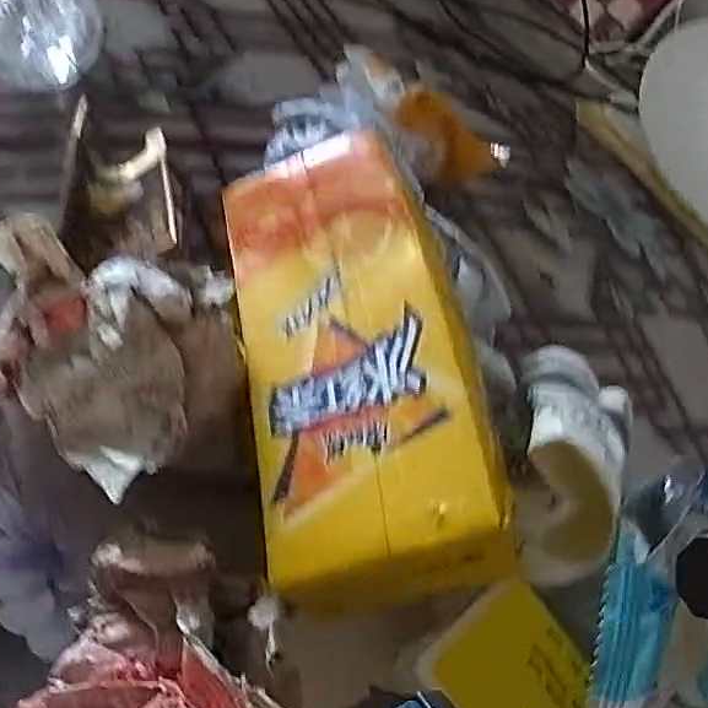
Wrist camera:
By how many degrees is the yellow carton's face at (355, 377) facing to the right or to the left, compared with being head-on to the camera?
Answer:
left by 22 degrees
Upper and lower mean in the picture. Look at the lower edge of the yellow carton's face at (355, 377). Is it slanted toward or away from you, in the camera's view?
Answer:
toward
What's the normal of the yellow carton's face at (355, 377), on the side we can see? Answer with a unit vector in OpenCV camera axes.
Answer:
x=-0.33, y=-0.52, z=-0.79
